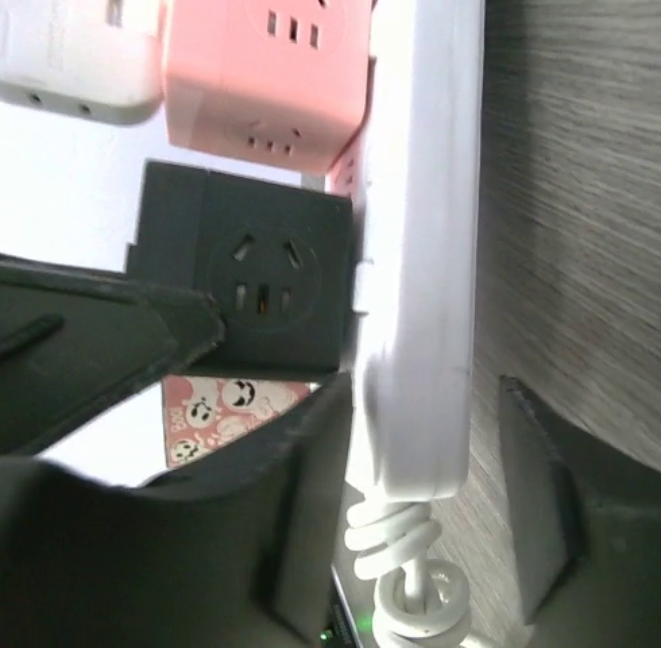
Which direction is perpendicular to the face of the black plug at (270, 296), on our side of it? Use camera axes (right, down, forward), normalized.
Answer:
x=0.25, y=-0.04, z=-0.97
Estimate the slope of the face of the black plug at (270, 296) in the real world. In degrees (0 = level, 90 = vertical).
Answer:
88°.
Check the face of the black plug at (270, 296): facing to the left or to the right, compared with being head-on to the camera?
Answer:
To the right.
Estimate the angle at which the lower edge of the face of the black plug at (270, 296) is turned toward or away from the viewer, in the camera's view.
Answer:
5° toward the viewer.
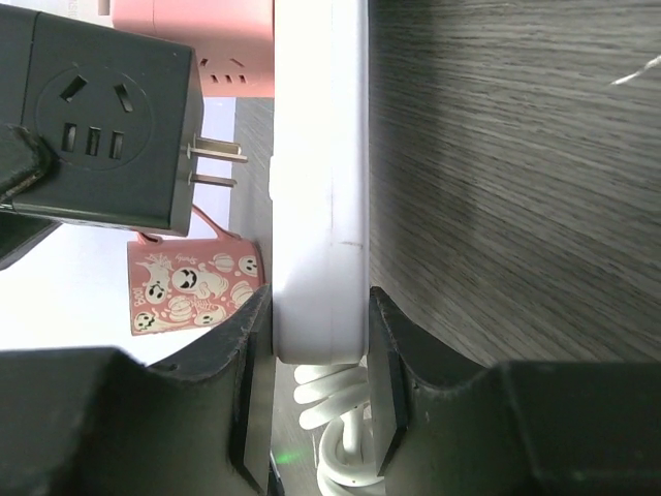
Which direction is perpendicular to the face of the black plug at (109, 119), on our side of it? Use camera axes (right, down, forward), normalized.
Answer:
x=0.28, y=0.01, z=-0.96
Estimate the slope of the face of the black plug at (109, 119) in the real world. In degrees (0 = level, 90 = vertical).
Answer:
81°.
